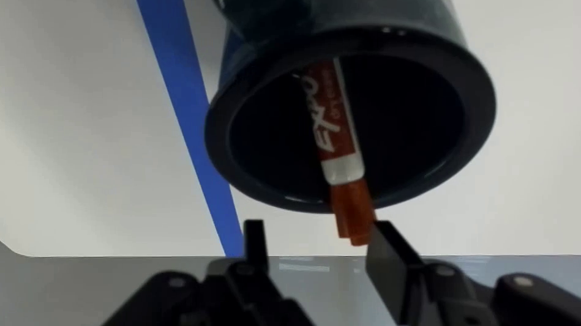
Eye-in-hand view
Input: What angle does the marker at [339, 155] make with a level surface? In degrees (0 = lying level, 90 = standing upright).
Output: 45°
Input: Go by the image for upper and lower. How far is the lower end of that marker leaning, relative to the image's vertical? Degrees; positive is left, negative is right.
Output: -13
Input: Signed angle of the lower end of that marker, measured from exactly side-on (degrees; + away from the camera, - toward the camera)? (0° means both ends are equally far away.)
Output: 5
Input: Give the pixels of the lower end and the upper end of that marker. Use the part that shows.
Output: [360, 246] and [317, 62]
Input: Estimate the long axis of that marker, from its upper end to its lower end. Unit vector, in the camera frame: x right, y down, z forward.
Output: [0.25, 0.97, 0.07]
